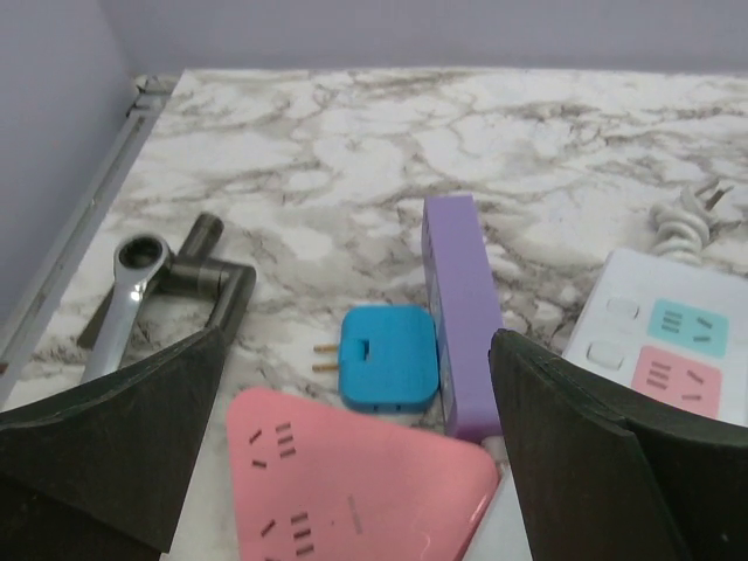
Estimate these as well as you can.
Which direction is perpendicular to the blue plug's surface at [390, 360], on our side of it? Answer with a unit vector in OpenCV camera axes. (-0.04, -0.62, -0.79)
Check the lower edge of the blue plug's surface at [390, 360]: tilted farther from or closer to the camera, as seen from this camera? closer
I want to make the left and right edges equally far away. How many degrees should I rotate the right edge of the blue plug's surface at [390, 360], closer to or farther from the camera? turn it 1° farther from the camera
